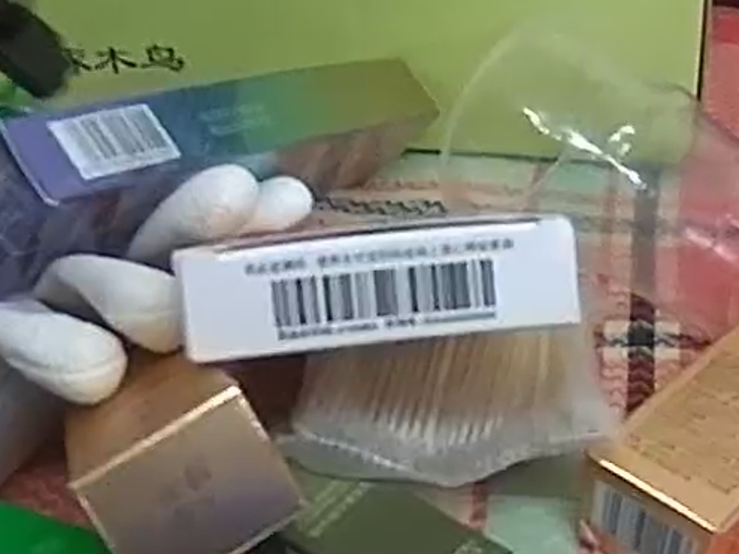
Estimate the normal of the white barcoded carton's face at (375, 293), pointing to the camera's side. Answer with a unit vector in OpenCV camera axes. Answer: (0.07, 0.03, -1.00)
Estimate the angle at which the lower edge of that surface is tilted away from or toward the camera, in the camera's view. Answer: Away from the camera by 3 deg
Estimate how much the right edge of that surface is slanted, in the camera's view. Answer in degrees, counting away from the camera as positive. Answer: 5
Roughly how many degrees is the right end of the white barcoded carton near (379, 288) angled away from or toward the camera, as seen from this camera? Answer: Away from the camera by 5 deg
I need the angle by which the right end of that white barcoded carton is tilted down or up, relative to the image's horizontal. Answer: Up by 6 deg
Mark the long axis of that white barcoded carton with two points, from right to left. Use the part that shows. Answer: (580, 271) and (178, 311)
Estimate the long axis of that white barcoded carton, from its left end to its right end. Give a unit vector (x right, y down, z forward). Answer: (0.99, -0.10, 0.07)
